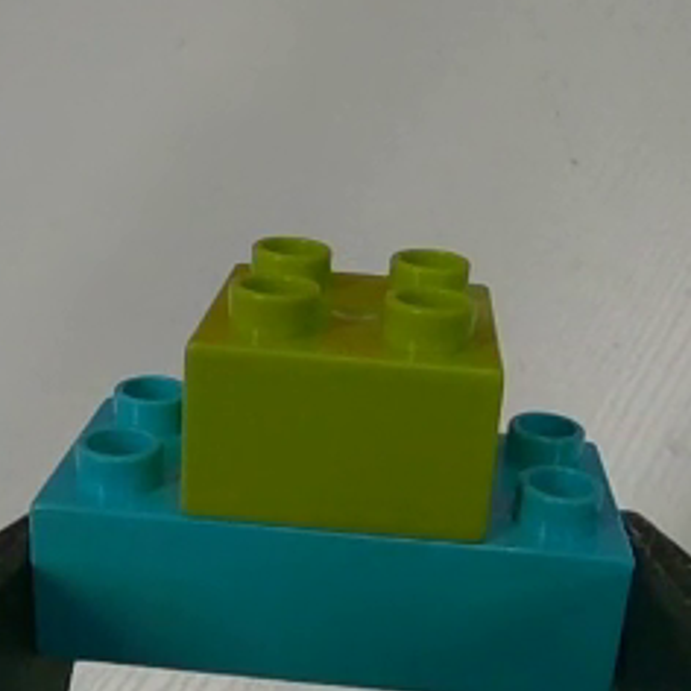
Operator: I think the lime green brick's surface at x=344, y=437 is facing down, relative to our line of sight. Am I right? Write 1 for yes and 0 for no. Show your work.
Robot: Normal (right, down, forward): (-0.10, 0.29, -0.95)
Result: 1
